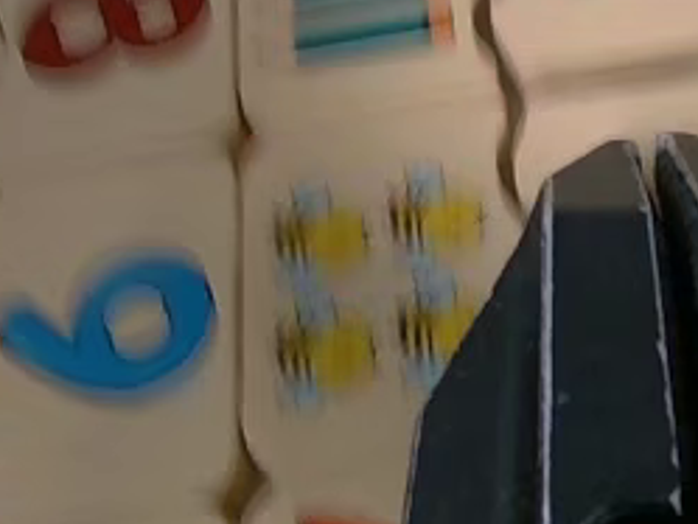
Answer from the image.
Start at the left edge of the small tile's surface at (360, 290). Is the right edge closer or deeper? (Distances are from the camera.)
closer
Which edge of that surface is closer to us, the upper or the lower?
lower
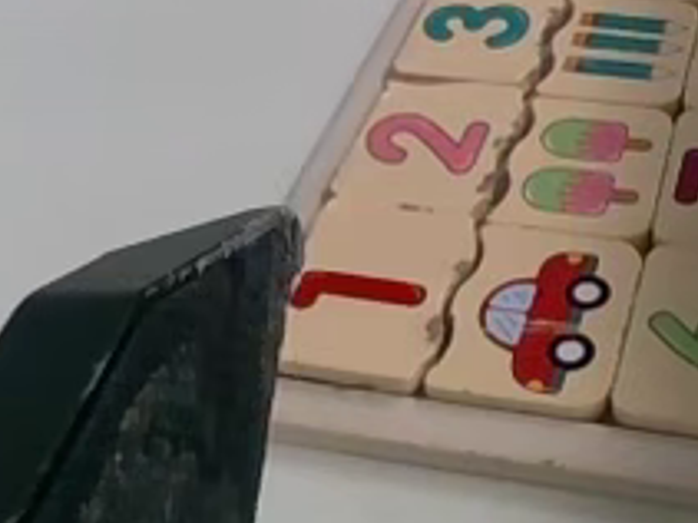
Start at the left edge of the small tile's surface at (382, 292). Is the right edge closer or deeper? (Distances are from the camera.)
closer
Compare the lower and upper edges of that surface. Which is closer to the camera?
lower
